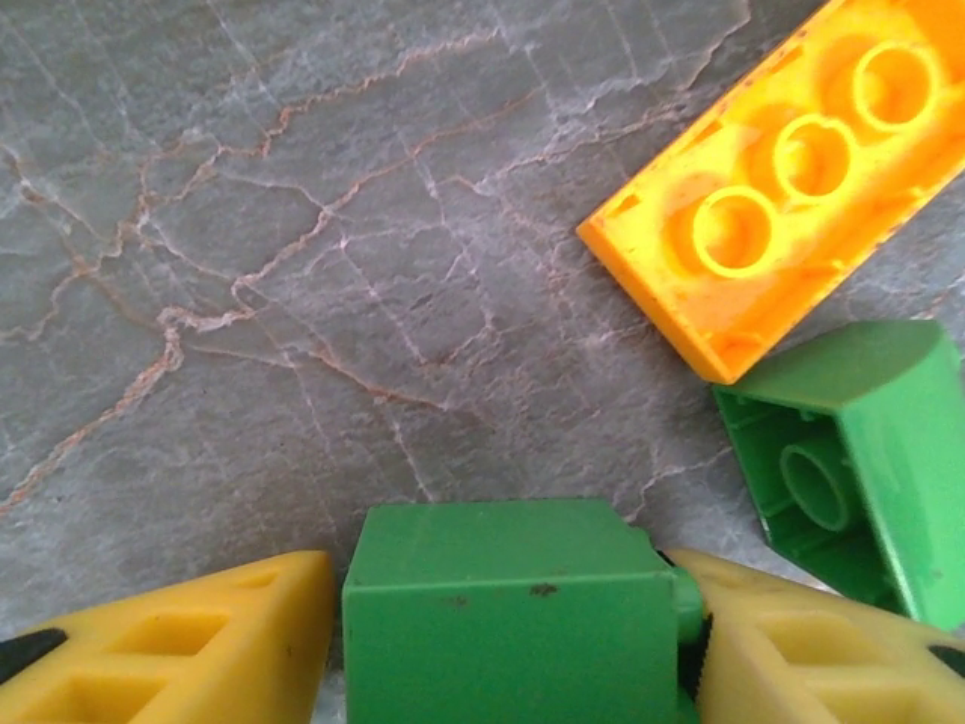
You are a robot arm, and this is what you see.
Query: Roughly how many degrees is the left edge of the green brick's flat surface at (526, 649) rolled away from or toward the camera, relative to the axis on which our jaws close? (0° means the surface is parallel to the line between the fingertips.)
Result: toward by 4 degrees
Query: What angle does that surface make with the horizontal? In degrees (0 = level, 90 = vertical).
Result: 4 degrees
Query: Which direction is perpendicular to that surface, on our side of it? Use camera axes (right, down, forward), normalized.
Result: [0.05, -0.01, -1.00]
